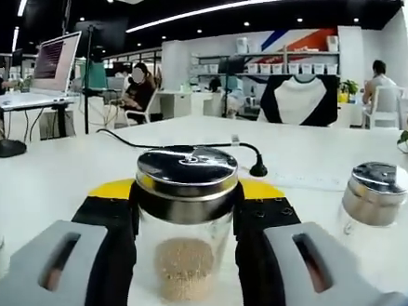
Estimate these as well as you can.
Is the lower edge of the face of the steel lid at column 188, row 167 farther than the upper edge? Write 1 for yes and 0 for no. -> 0
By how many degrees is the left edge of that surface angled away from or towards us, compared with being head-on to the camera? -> Towards us by 5 degrees.
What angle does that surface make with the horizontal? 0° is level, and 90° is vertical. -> 6 degrees.
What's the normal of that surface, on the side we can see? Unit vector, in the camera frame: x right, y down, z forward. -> (0.06, -0.90, -0.43)
